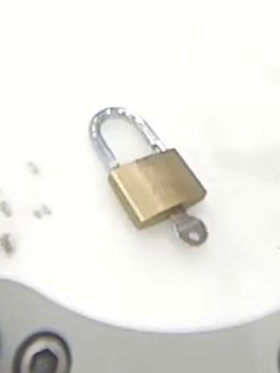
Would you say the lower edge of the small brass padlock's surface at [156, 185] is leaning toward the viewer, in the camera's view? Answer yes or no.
yes
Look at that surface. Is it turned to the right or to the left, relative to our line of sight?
right
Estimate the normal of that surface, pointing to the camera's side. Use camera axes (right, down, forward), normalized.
[0.17, -0.61, -0.77]
